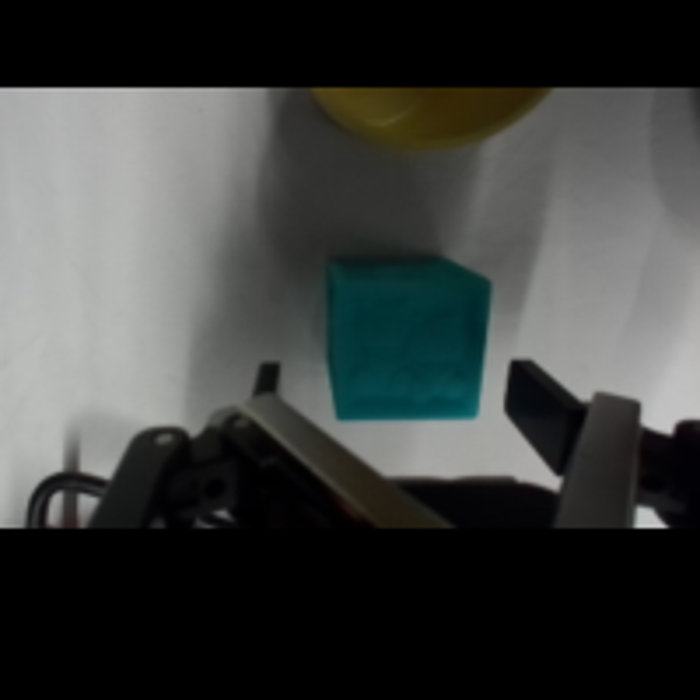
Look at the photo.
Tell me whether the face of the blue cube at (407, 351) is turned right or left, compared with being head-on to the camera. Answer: right
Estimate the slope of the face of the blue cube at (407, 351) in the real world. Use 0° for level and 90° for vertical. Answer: 2°
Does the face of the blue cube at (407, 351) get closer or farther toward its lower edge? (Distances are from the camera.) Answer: farther
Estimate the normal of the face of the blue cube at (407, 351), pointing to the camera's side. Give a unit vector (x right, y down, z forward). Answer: x=0.09, y=0.35, z=-0.93
